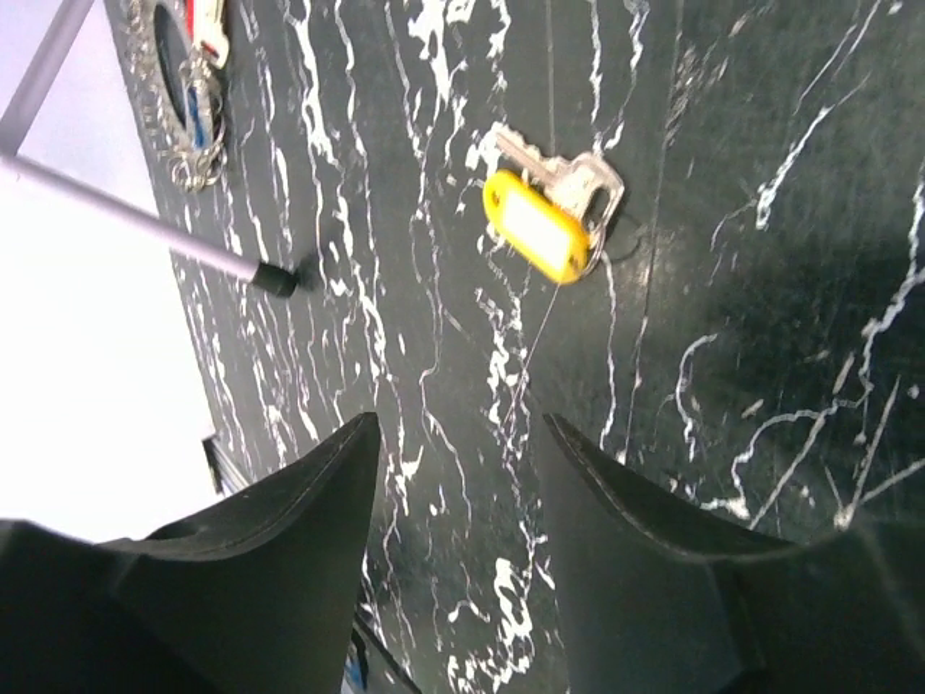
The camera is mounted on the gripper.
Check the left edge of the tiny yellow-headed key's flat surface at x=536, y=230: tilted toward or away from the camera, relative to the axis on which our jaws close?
Away.

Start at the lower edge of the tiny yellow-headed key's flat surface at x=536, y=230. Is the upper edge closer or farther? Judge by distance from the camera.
Closer.

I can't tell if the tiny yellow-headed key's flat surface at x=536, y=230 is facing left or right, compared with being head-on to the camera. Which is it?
Left.

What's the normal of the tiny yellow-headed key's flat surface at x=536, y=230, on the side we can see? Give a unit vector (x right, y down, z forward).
(-0.80, 0.35, -0.48)

